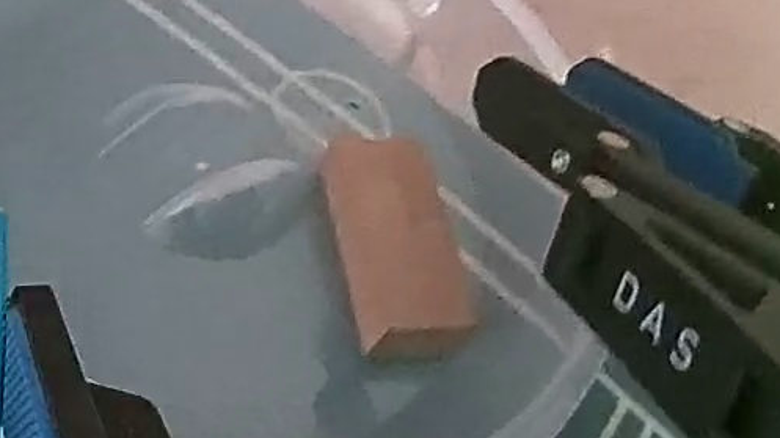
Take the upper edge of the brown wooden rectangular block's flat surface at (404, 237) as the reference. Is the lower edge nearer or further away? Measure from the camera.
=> Nearer
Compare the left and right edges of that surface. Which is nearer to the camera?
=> Left
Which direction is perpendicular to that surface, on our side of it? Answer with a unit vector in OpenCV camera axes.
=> x=0.35, y=-0.59, z=-0.73
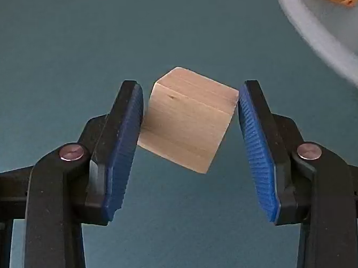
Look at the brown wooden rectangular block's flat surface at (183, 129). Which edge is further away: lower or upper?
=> Lower
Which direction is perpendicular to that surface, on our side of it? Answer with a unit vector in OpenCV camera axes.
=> x=-0.26, y=0.54, z=-0.80
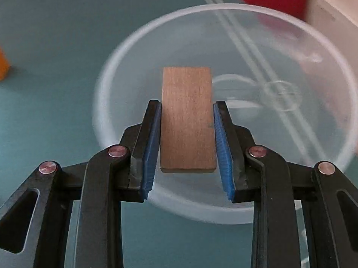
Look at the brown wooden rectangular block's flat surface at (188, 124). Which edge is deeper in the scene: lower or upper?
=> Upper
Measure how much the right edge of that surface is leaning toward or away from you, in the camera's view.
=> 0°
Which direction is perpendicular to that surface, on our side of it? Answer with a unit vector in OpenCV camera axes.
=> x=-0.03, y=-0.27, z=-0.96
